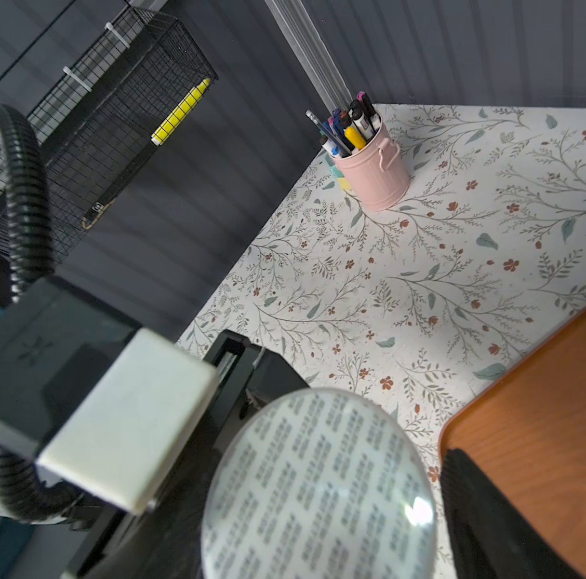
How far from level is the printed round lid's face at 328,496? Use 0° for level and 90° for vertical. 36 deg
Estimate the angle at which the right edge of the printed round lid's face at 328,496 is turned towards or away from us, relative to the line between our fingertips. away by 4 deg
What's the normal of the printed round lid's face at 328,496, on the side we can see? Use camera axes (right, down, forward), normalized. [-0.05, -0.50, -0.86]
